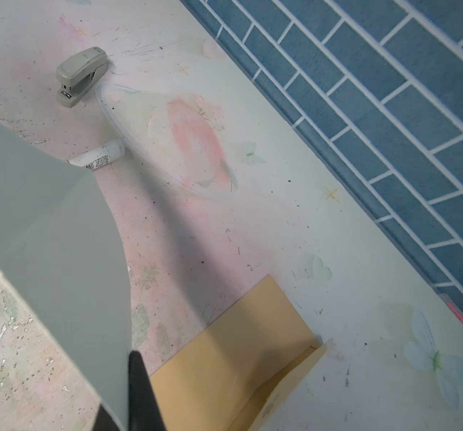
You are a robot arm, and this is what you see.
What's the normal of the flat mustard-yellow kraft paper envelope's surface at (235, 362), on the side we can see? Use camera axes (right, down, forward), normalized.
x=0.52, y=-0.38, z=-0.76
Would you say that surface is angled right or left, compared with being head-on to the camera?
Right
